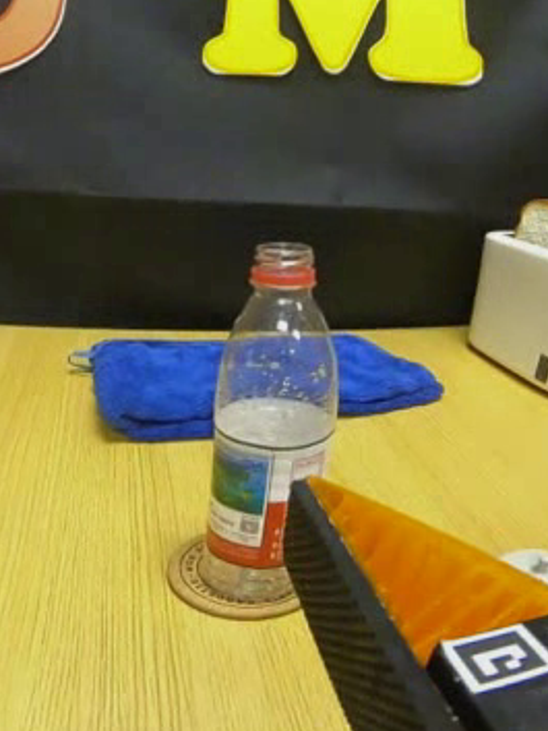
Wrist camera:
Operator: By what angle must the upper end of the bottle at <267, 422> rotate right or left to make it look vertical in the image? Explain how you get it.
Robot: Ends: upper <295, 243>; lower <228, 599>
Result: Turn it left by 11 degrees
